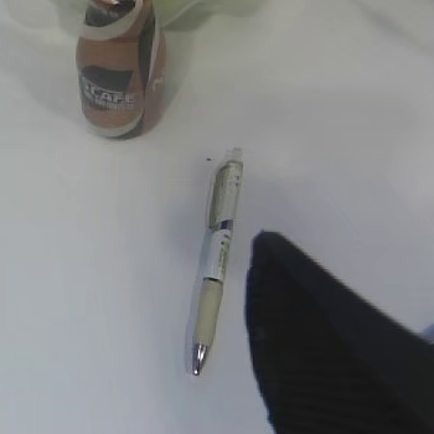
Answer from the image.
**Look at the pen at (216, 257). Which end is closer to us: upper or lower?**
The lower end

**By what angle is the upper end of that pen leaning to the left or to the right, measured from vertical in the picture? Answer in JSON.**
{"direction": "right", "degrees": 8}

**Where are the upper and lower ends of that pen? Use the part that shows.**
(232, 148) and (198, 375)

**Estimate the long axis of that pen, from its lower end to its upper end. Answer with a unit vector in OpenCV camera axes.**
(0.16, -0.90, 0.41)

